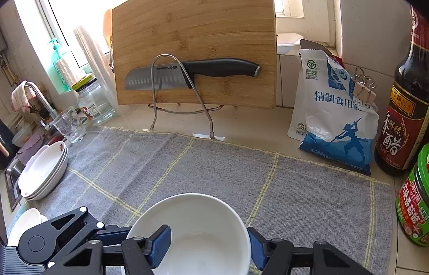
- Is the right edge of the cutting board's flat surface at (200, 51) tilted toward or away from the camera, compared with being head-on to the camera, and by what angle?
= 32° toward
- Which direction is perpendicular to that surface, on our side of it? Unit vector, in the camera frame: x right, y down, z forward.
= [-0.48, 0.27, -0.84]
